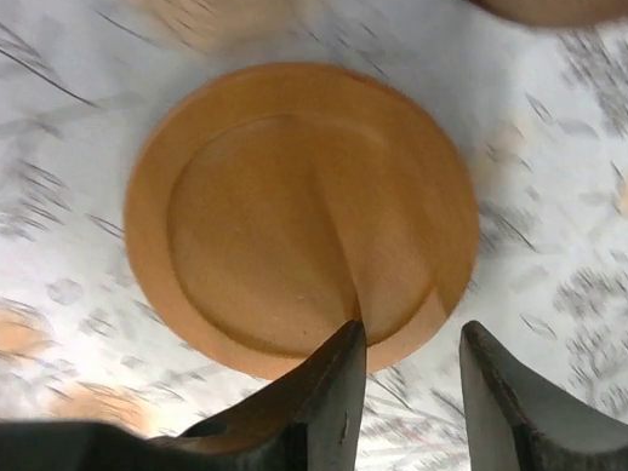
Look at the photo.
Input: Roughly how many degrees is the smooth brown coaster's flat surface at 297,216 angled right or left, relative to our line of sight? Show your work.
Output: Normal (right, down, forward): (-0.08, 0.39, -0.92)
Result: 6° left
